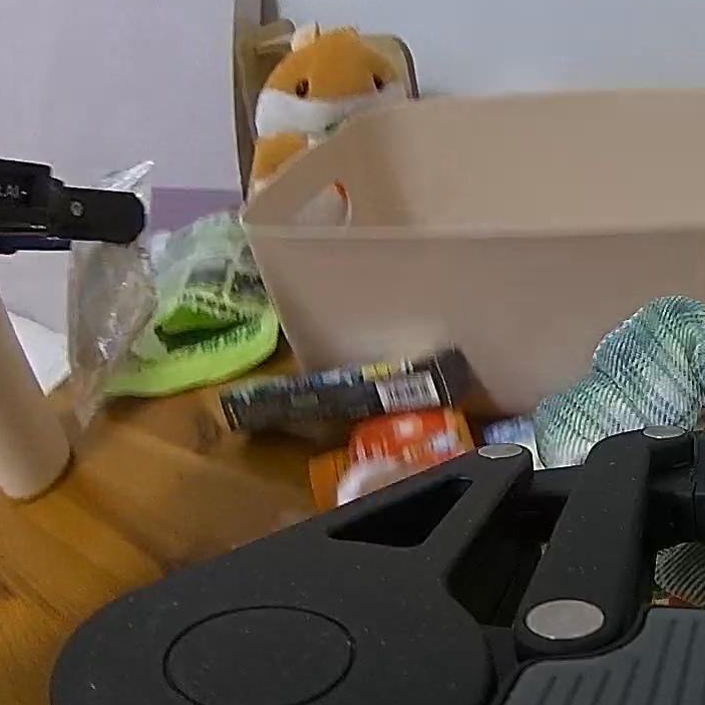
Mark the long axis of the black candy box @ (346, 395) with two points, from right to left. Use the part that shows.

(473, 373) and (221, 415)

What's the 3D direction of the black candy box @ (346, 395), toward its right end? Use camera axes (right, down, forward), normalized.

(0.77, -0.16, -0.62)

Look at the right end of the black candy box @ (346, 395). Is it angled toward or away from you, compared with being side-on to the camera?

toward me

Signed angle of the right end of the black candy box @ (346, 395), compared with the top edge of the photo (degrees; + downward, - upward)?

-9

